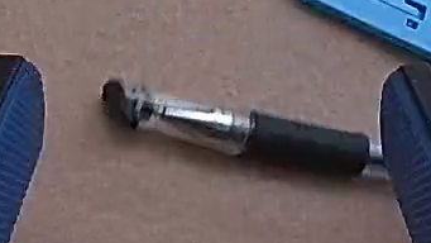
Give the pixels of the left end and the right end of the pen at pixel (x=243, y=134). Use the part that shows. (x=100, y=98) and (x=388, y=164)
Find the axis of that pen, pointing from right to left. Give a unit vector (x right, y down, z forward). [-0.94, -0.23, -0.26]
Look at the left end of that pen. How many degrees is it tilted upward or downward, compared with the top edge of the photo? 13 degrees up.
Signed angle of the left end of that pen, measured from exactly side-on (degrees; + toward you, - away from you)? 18
